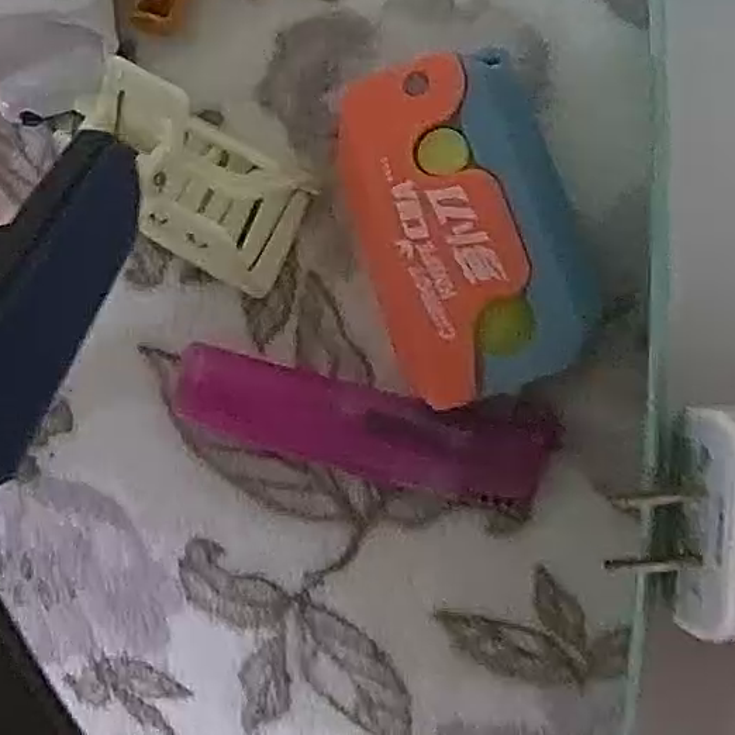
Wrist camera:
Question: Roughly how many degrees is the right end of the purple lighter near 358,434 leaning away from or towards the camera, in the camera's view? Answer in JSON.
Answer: {"direction": "towards", "degrees": 17}

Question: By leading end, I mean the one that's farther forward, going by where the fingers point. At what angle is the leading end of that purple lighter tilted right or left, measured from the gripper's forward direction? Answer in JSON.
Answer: {"direction": "left", "degrees": 73}

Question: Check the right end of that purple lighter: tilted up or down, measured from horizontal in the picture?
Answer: Down

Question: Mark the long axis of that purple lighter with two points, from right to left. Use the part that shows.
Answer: 553,475 and 168,375

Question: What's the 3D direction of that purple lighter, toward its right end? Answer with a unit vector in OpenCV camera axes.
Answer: x=0.93, y=0.23, z=-0.29

